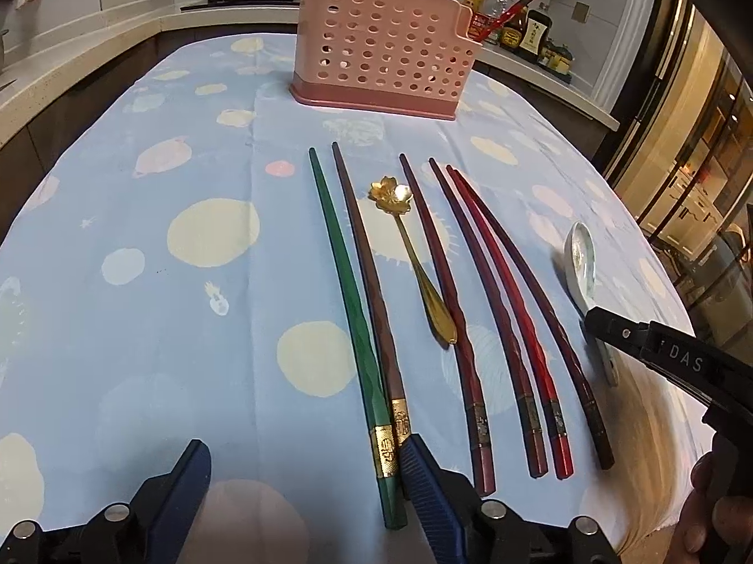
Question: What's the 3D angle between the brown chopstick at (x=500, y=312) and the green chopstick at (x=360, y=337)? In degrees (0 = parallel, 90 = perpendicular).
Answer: 5 degrees

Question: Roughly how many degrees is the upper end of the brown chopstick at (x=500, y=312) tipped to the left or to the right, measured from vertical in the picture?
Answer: To the left by 19 degrees

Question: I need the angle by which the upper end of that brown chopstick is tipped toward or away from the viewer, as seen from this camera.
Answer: Away from the viewer by 36 degrees

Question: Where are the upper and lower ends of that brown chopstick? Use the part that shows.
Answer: (x=430, y=158) and (x=540, y=476)

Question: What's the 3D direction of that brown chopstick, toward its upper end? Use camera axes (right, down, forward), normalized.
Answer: [-0.14, -0.77, 0.62]

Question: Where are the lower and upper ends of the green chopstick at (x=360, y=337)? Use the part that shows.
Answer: (x=397, y=529) and (x=310, y=148)

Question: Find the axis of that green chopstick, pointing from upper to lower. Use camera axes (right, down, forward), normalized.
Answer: [0.23, 0.77, -0.59]

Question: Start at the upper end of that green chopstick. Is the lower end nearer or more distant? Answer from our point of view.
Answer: Nearer

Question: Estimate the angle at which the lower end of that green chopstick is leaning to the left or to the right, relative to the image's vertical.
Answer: To the right by 13 degrees

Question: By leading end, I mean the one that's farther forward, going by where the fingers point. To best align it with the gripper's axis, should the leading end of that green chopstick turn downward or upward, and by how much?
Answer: Turn it downward by 46 degrees

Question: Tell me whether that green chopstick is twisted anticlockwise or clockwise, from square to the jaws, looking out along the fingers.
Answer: Anticlockwise

